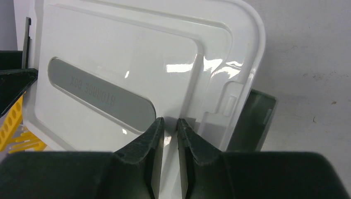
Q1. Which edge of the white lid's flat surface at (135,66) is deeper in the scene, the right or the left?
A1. Left

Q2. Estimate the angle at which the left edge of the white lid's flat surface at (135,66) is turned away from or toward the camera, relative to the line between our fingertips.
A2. 28 degrees away

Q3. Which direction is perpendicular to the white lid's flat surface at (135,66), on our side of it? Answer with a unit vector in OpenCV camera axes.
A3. (-0.46, 0.07, -0.89)

